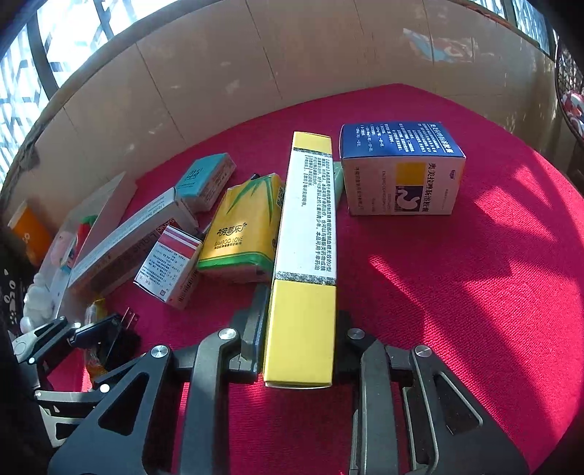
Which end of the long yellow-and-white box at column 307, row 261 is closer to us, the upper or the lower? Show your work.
Ends: upper column 312, row 132; lower column 297, row 389
Axis, lower to upper (right, down, forward): (0.08, -0.85, 0.52)
Result: the lower end
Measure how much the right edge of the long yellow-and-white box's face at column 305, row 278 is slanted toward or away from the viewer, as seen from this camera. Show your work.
Normal (right, down, forward): (0.05, -0.52, -0.85)
Result: away from the viewer by 7°
